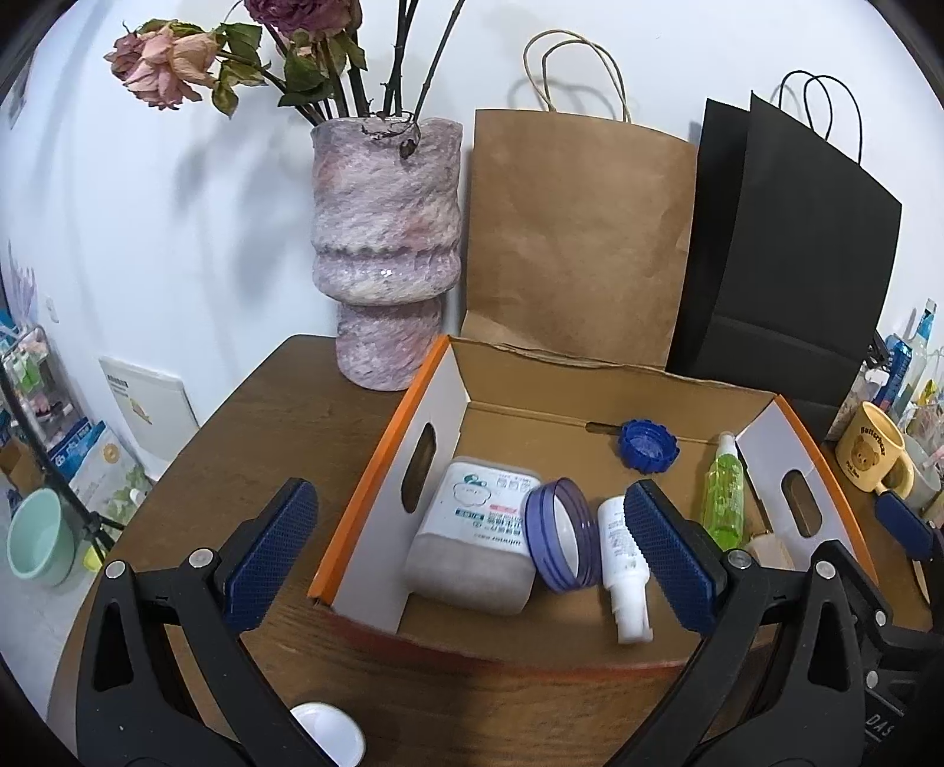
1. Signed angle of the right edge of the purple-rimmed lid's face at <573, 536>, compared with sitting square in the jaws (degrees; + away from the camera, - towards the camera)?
47
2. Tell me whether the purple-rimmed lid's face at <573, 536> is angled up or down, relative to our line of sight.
up
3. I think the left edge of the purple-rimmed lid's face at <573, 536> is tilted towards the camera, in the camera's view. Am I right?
yes
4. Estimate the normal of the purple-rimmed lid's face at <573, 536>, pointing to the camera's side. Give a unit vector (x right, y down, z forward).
x=0.74, y=-0.44, z=-0.51
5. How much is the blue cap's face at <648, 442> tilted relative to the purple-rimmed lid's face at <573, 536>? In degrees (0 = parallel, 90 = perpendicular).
45°
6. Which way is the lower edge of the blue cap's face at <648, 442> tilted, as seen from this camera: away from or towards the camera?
towards
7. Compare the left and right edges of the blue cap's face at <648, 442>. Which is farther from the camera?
right
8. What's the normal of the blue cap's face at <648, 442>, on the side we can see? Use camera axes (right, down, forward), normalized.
x=0.07, y=-0.81, z=-0.59
